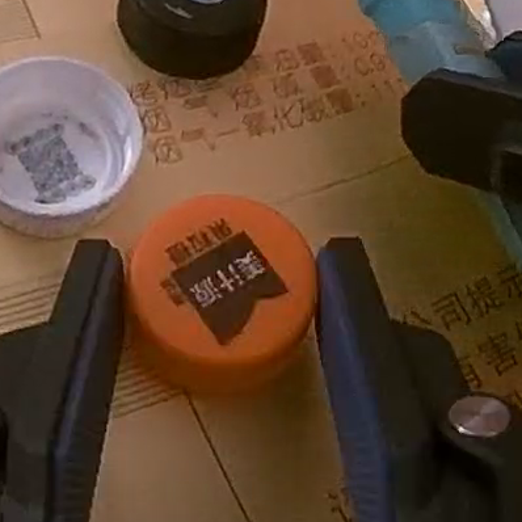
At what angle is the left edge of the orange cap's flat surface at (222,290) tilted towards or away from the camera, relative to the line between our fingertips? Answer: 6 degrees towards
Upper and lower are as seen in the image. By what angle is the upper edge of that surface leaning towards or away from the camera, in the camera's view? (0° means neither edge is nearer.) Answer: 20 degrees away
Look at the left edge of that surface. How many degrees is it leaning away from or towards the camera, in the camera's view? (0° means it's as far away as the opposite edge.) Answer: 7 degrees towards
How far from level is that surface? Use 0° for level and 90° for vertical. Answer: 7 degrees
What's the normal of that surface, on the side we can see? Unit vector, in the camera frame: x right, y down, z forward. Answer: (0.16, -0.38, -0.91)
